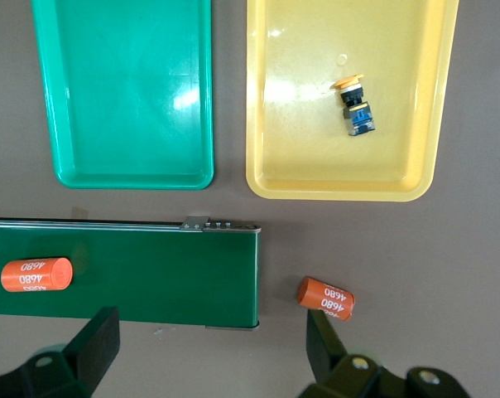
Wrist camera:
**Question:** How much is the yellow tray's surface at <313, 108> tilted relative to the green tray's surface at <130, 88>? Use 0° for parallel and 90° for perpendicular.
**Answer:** 0°

